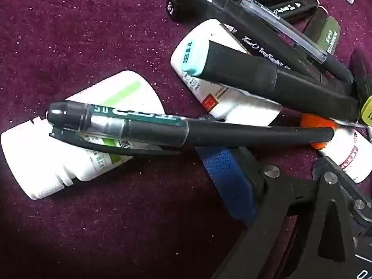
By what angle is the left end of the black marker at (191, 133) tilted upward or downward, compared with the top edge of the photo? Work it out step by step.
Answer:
Ends: left (47, 113); right (333, 133)
Result: 4° upward
